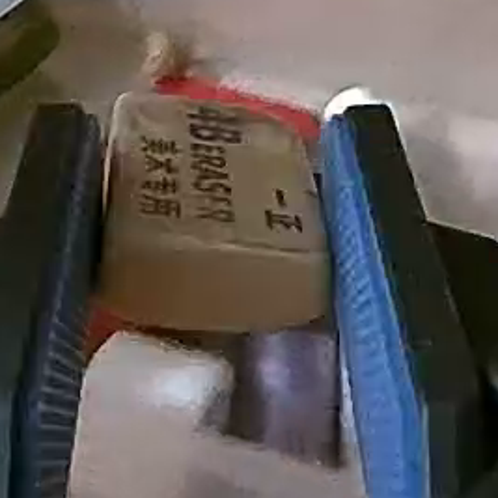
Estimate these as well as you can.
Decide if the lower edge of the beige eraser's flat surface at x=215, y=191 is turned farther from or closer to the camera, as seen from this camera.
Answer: closer
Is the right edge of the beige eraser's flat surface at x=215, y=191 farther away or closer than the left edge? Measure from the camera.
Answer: farther away
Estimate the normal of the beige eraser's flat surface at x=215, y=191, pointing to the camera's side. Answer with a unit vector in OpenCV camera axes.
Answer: x=0.21, y=-0.74, z=-0.64
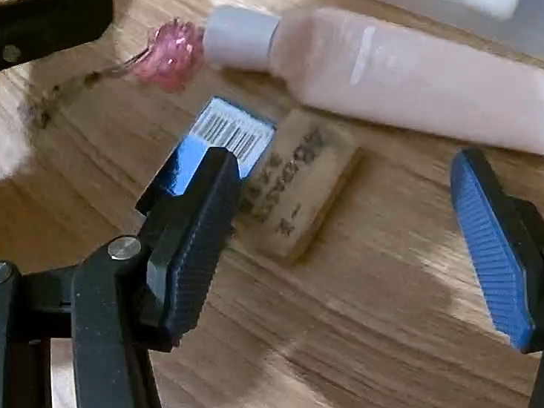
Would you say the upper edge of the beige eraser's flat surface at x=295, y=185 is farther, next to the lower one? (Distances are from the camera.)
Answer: yes
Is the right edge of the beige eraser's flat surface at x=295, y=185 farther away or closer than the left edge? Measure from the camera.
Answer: closer
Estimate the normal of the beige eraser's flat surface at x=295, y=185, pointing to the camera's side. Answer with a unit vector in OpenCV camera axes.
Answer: x=-0.21, y=-0.24, z=-0.95
